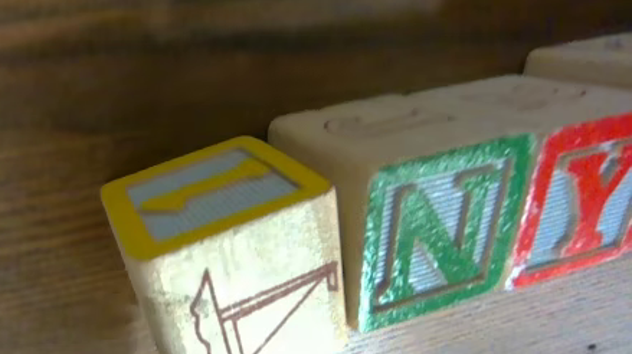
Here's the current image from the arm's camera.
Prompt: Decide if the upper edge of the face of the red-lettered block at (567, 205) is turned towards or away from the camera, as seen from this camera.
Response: towards the camera

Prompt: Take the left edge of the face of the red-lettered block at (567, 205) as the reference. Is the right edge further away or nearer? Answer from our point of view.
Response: further away

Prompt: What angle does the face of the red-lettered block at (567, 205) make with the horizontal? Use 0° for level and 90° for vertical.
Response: 1 deg

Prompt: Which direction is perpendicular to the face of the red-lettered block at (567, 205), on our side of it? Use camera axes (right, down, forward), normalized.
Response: [0.53, 0.30, -0.80]

